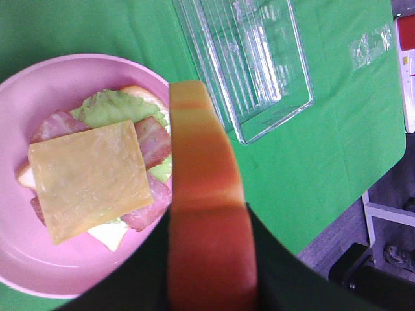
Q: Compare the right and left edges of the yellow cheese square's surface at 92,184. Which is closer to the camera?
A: left
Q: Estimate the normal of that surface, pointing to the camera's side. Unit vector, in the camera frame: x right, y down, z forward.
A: x=0.53, y=0.04, z=-0.85
